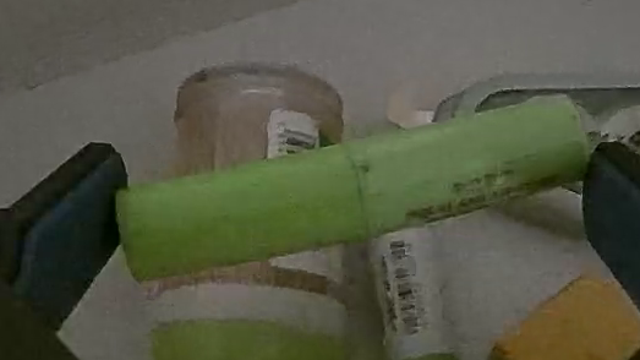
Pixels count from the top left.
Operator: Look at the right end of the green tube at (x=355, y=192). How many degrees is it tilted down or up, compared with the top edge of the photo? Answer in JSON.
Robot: {"direction": "up", "degrees": 13}
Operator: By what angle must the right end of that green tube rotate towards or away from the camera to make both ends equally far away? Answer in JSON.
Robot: {"turn": "towards", "degrees": 7}
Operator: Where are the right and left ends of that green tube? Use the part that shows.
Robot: (x=586, y=131) and (x=122, y=242)
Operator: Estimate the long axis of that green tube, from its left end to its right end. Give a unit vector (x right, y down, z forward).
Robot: [0.97, -0.23, 0.07]
